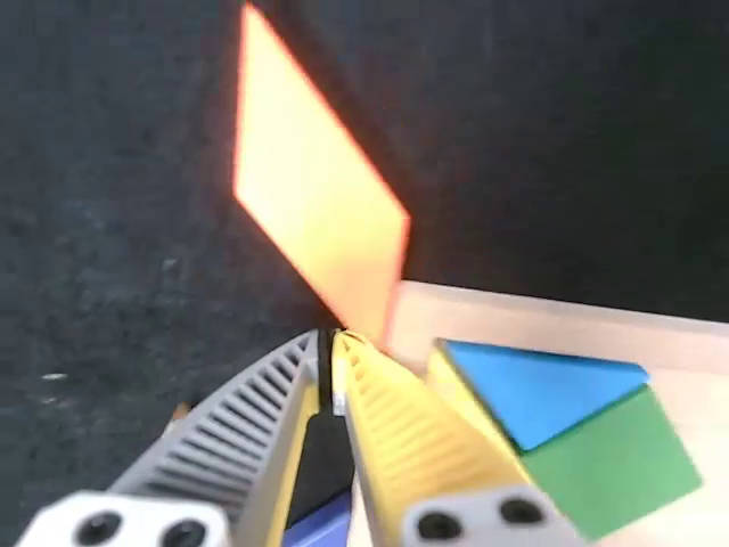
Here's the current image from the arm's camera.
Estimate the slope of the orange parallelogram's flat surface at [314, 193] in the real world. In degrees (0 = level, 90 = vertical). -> 3°.
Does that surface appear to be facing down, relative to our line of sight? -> Yes.
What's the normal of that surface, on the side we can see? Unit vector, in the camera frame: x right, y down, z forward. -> x=0.01, y=0.31, z=-0.95
